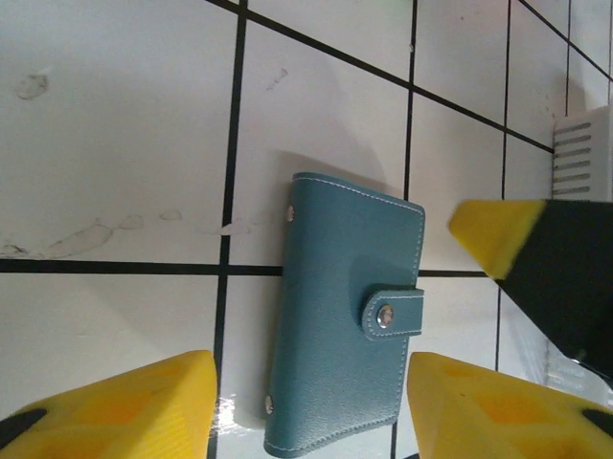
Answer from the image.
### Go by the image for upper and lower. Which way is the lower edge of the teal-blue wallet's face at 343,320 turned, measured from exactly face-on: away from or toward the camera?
away

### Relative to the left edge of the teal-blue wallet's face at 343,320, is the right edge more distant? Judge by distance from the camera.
yes

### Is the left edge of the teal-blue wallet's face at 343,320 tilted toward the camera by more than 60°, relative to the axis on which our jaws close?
no

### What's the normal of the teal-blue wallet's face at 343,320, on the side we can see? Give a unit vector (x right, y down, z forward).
x=0.59, y=0.07, z=-0.80

